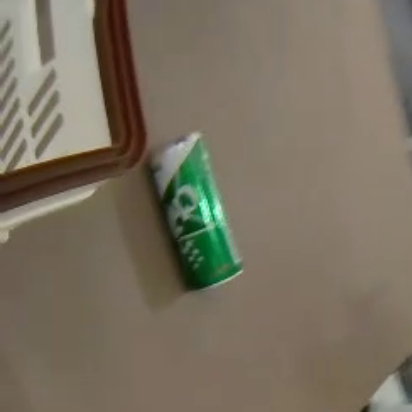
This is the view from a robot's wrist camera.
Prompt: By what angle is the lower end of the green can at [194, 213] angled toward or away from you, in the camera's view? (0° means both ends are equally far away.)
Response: 2° away from me.

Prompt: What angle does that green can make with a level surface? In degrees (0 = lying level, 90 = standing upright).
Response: 1°.

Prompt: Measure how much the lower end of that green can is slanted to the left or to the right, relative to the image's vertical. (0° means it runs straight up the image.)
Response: 18° to the right.

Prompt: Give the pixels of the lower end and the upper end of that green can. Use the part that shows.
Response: [219, 284] and [172, 141]

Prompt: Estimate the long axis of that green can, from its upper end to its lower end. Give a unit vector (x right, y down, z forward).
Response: [0.34, 0.94, 0.04]

